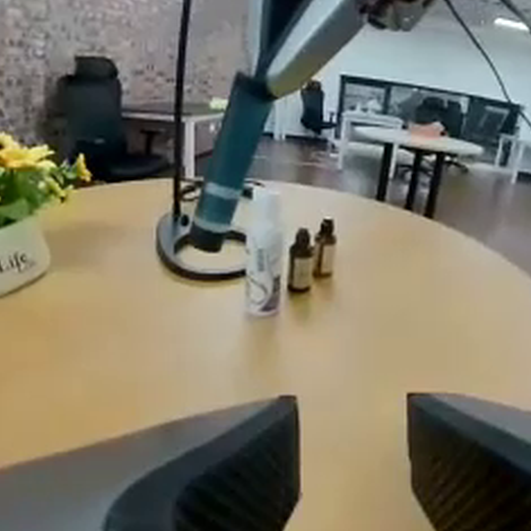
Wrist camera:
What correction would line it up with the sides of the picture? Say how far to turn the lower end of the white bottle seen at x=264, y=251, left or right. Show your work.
Ends: lower x=263, y=315; upper x=266, y=189
Result: turn it 1° right
